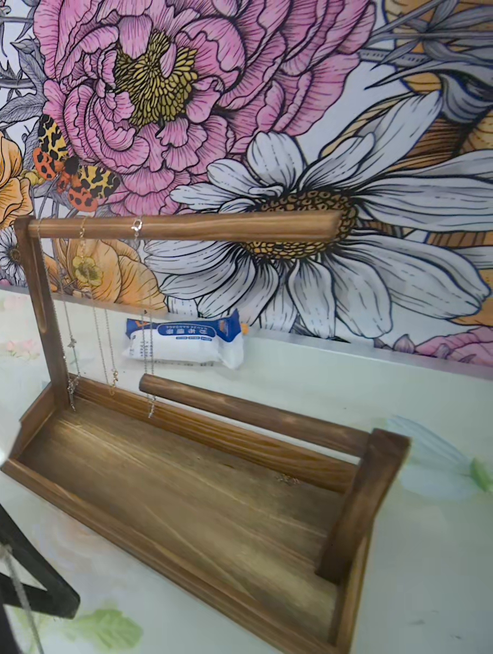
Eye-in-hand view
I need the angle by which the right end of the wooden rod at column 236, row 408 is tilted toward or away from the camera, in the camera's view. 8° toward
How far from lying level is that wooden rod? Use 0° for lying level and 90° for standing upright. 1°
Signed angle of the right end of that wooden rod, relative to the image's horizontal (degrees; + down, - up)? 16
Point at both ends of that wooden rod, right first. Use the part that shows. column 367, row 445 and column 139, row 381
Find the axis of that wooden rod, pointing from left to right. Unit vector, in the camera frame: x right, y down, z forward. [0.97, 0.18, -0.14]
